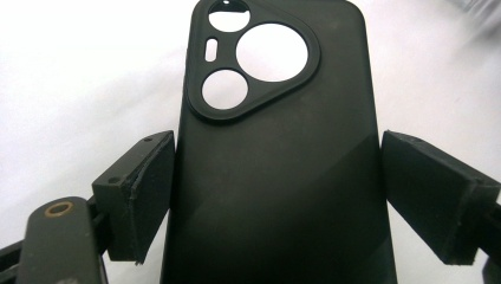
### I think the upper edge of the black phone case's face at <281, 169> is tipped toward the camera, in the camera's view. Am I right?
no

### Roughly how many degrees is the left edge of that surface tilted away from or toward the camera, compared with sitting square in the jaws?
toward the camera by 1°

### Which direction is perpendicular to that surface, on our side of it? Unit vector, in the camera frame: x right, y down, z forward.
(0.01, -0.28, -0.96)

